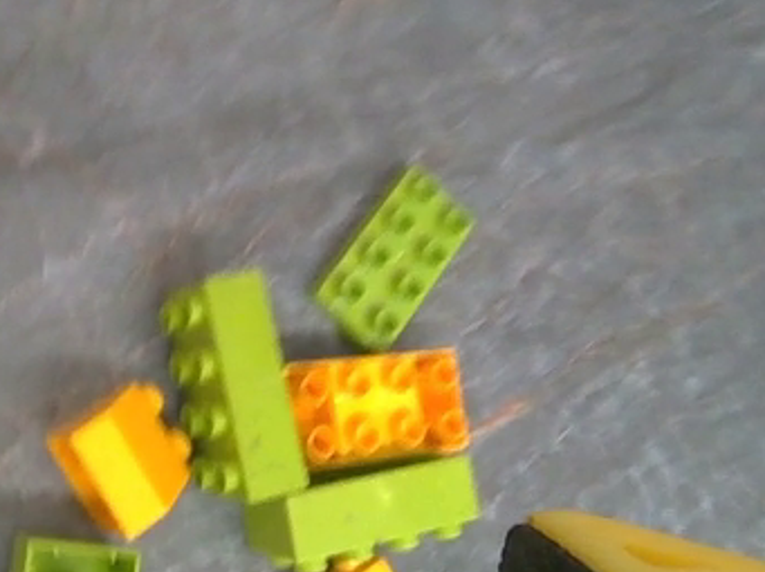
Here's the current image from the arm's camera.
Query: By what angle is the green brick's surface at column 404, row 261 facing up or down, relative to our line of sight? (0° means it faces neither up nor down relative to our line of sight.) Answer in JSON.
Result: {"direction": "up", "degrees": 13}
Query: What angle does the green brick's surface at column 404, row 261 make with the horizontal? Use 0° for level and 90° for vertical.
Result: 2°.
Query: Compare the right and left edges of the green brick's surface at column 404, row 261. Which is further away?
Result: The right edge.
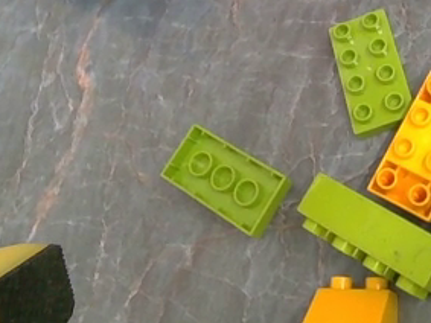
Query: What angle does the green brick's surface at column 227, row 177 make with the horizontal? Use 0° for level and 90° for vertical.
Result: 2°.
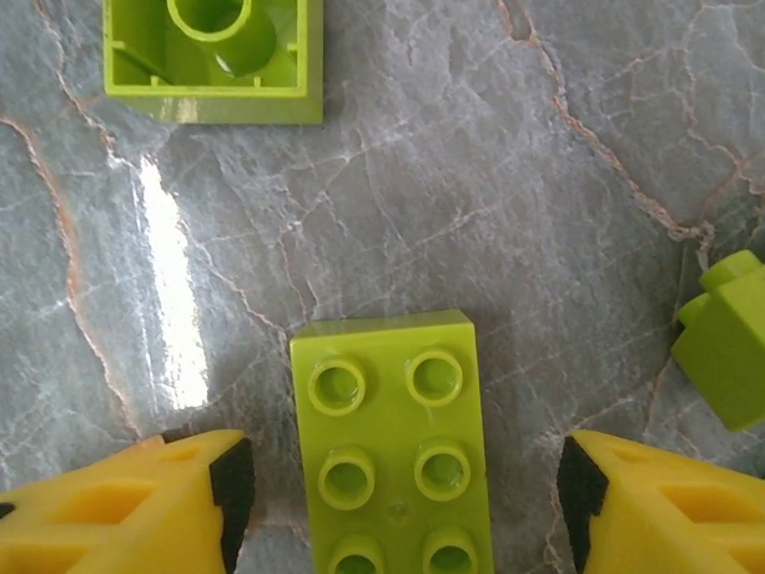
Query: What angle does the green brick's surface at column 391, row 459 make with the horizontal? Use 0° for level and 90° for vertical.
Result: 2°.
